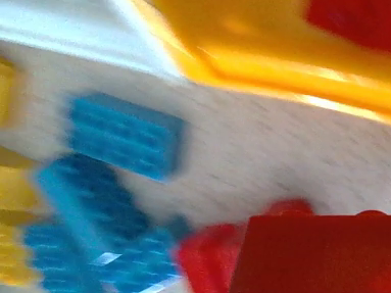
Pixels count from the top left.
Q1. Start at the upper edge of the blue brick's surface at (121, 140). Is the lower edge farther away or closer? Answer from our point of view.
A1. Farther away

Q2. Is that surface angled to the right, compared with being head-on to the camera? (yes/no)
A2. No

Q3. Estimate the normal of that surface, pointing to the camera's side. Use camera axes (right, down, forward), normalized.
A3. [-0.51, 0.23, -0.83]

